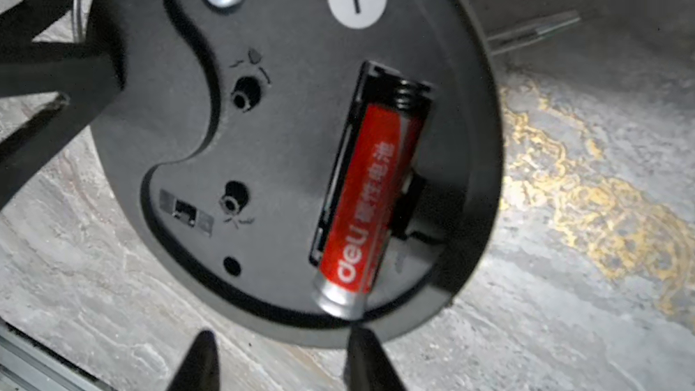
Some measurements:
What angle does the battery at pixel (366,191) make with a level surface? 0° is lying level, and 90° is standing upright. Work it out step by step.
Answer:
Ends: upper (398,74); lower (333,315)
Axis, lower to upper (right, down, forward): (0.26, -0.89, -0.39)
Up: (-0.34, 0.47, -0.82)
Result: 11 degrees
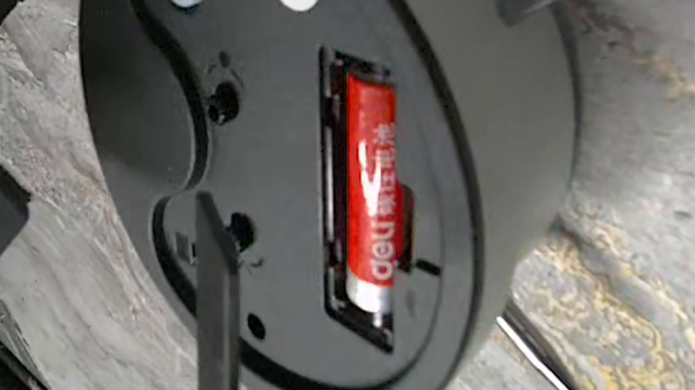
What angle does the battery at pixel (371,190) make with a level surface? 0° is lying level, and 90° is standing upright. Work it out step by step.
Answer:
Ends: upper (369,67); lower (374,319)
Axis, lower to upper (right, down, forward): (-0.02, -0.84, -0.55)
Up: (-0.65, 0.40, -0.65)
Result: 2 degrees
